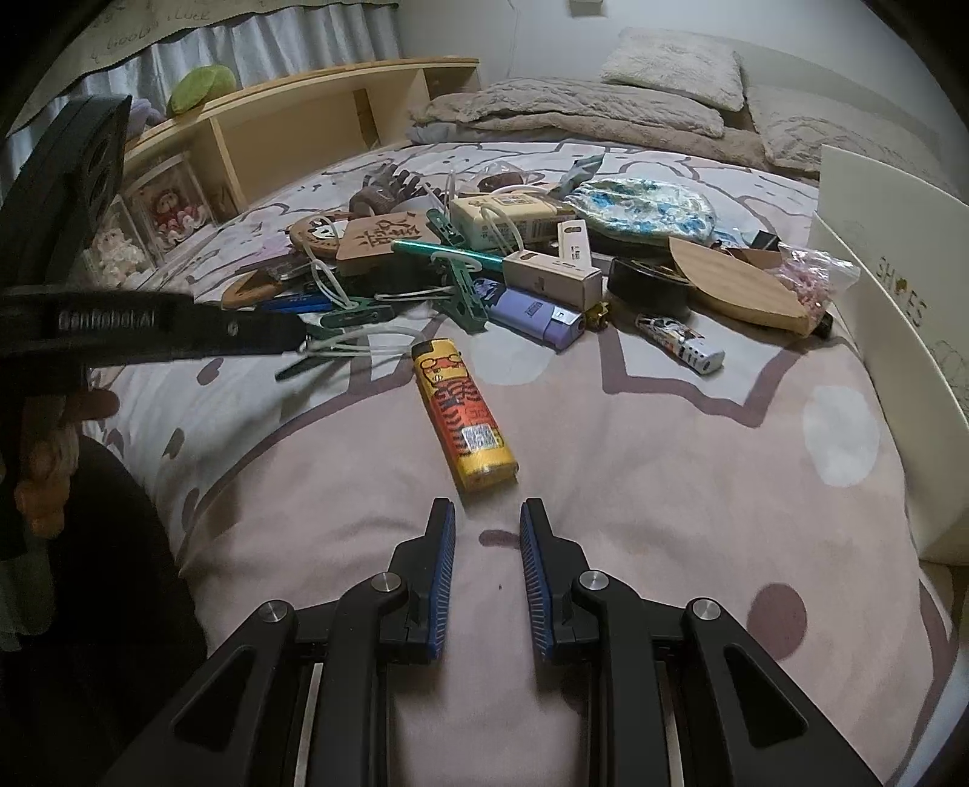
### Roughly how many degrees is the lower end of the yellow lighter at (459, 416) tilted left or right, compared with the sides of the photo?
right by 23 degrees

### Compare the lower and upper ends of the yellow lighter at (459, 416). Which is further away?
the upper end

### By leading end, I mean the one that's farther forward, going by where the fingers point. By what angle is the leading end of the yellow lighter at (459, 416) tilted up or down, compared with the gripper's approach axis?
up by 31 degrees

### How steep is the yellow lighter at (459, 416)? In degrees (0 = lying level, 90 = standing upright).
2 degrees

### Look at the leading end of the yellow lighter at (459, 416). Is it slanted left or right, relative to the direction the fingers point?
left

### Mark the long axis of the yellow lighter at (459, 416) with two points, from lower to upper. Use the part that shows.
(491, 490) and (427, 341)

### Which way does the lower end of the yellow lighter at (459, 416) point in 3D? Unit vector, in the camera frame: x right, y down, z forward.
(0.33, 0.64, -0.70)

